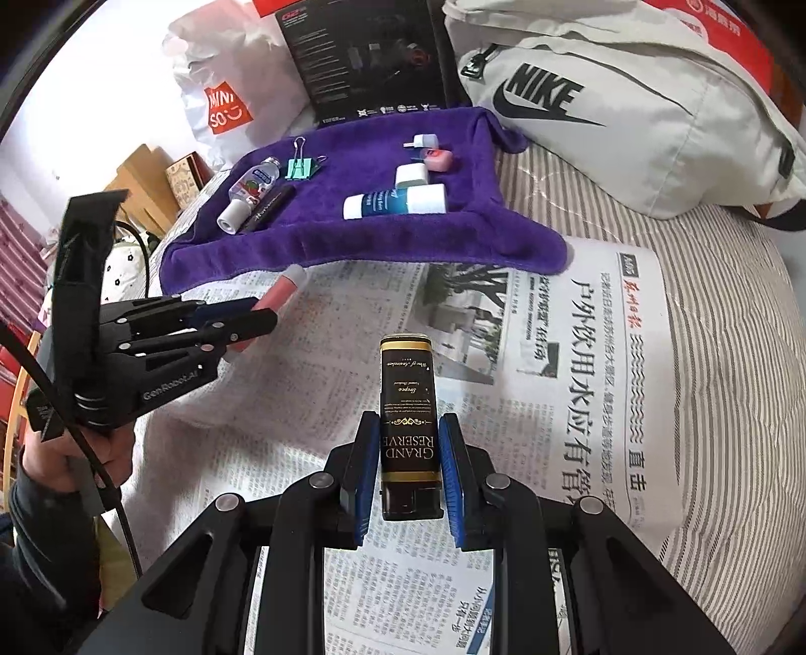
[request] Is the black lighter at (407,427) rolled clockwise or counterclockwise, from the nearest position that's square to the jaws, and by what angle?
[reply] Counterclockwise by 5 deg.
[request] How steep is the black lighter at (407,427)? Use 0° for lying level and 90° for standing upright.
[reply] 1 deg.
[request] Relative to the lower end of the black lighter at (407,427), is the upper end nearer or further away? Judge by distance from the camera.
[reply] Further away.
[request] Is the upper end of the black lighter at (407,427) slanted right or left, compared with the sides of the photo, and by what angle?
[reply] Left by 3 deg.
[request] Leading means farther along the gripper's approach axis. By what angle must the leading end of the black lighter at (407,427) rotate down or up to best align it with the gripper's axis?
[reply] Turn it down by 47 deg.
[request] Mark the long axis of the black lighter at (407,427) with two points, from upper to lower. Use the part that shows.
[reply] (401,334) and (412,520)
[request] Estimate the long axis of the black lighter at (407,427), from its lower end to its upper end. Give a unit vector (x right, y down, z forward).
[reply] x=-0.05, y=-0.86, z=0.51
